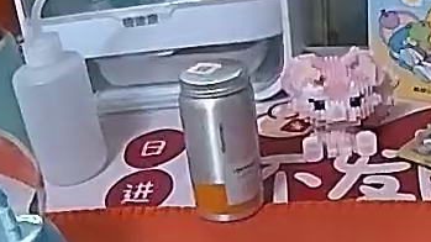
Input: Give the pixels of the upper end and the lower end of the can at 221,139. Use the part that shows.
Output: 214,59 and 229,220
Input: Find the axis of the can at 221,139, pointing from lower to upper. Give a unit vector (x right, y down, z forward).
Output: x=-0.10, y=-0.93, z=-0.36
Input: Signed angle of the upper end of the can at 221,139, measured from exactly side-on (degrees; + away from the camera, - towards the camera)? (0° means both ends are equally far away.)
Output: -23
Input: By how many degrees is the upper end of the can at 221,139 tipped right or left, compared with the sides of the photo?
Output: Left by 5°.
